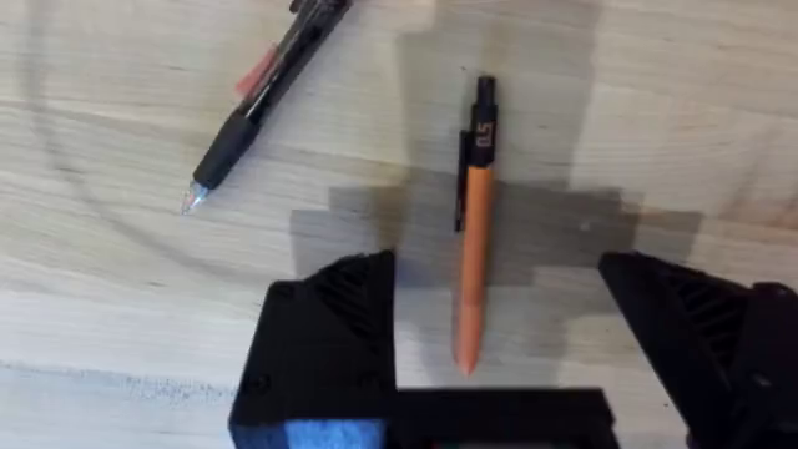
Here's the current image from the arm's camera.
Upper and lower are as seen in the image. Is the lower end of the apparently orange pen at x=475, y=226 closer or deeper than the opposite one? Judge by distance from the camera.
deeper
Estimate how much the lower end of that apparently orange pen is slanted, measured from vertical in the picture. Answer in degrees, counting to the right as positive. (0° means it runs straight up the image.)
-3
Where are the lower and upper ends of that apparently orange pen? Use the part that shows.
x=468, y=374 and x=482, y=76
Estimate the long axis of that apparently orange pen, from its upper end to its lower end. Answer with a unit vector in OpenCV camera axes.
x=0.04, y=0.88, z=0.47
